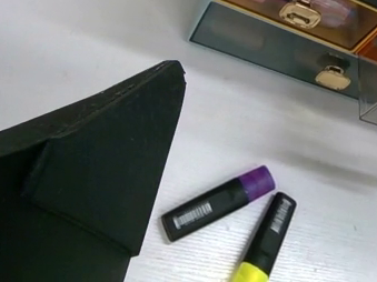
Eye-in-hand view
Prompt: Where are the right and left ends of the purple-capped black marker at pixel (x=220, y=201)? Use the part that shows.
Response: (x=270, y=175) and (x=165, y=230)

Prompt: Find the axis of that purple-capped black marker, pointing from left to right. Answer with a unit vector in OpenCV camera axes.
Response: [0.88, -0.33, 0.34]

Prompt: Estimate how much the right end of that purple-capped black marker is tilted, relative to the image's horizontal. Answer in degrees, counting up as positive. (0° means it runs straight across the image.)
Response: 27

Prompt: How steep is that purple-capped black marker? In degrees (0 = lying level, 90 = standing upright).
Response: 2°

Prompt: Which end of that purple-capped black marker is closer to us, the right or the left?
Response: The left end

